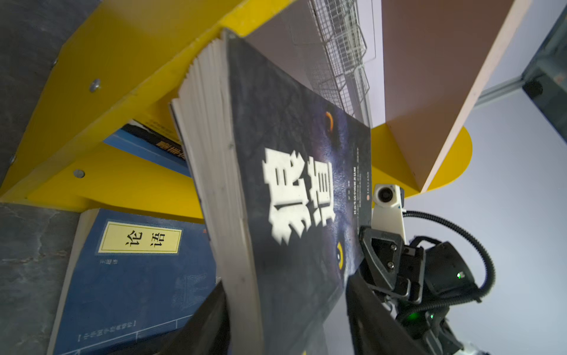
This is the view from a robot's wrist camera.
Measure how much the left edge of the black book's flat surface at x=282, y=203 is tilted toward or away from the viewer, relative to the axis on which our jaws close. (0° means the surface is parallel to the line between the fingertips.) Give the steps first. Normal (right, down, forward): x=0.82, y=-0.08, z=-0.57
Line between the fingertips: x=1.00, y=0.00, z=-0.01
Result: Toward by 56°.
